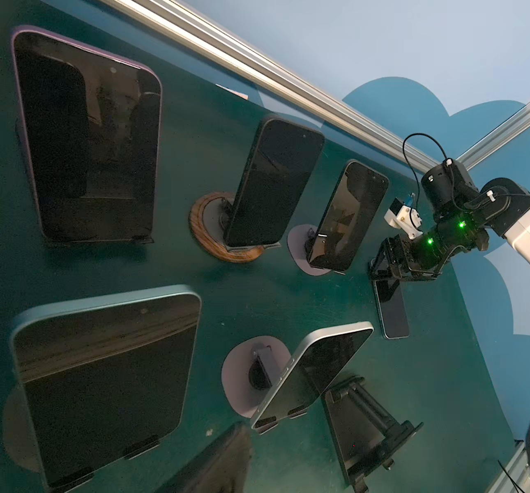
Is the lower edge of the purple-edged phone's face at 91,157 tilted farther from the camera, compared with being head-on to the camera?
Yes
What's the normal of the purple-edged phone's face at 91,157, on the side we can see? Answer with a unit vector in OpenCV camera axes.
[0.39, 0.63, -0.67]
